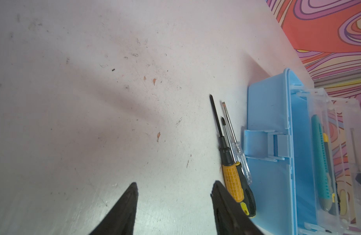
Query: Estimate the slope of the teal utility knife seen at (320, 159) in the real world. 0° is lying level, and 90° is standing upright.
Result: 1°
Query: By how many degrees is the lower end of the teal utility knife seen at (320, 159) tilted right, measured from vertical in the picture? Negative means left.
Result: 6
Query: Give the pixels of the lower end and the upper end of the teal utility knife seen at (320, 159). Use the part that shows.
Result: (325, 211) and (315, 114)
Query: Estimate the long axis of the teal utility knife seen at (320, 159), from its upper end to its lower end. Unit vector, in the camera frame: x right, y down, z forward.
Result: x=-0.17, y=0.95, z=-0.27
